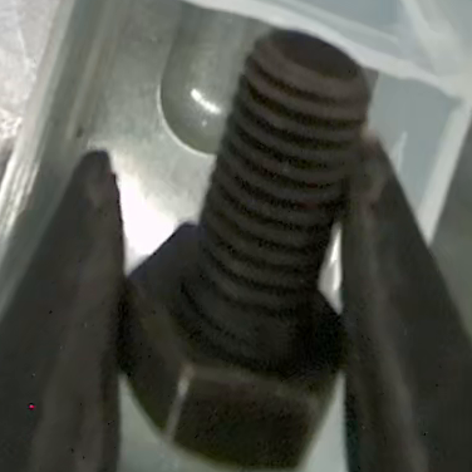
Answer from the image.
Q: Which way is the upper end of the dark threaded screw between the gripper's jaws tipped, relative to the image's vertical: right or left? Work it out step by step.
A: Ends: upper x=316, y=38; lower x=230, y=362
Result: Right
